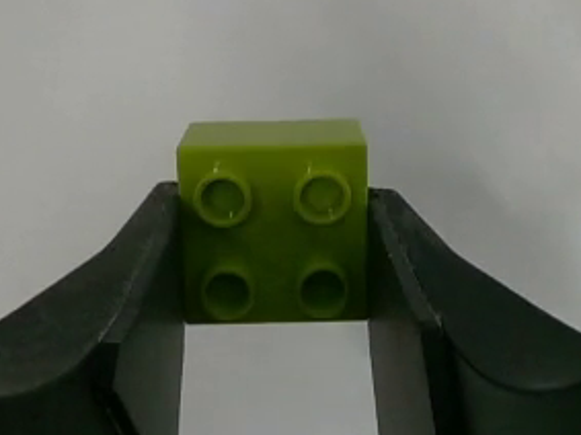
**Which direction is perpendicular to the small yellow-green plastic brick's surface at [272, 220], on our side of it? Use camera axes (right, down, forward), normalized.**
[0.00, 0.27, -0.96]

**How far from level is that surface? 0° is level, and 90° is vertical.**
23°.

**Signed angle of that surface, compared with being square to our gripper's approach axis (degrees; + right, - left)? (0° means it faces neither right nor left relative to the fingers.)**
0

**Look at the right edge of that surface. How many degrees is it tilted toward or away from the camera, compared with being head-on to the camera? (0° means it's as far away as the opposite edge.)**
1° toward.

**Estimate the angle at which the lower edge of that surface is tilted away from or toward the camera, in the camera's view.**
16° away.

